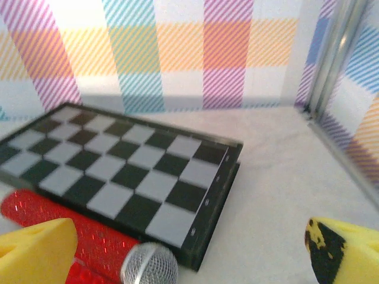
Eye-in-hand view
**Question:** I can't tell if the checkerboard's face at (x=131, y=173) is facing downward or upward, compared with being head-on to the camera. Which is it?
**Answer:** Up.

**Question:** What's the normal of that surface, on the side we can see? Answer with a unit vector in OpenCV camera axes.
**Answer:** x=-0.02, y=-0.78, z=-0.62

